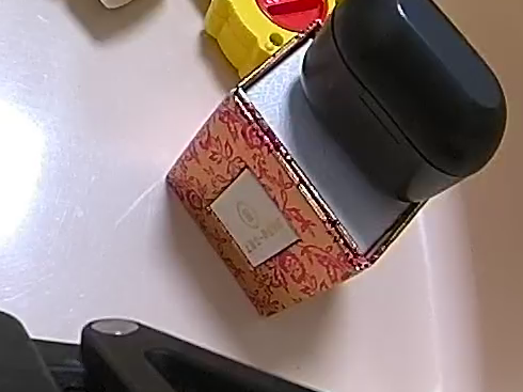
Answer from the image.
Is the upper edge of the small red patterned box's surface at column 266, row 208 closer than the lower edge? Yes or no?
Yes.

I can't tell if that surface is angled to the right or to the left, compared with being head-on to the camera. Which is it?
Left.

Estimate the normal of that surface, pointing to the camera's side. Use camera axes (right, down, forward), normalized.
[-0.66, 0.50, -0.56]

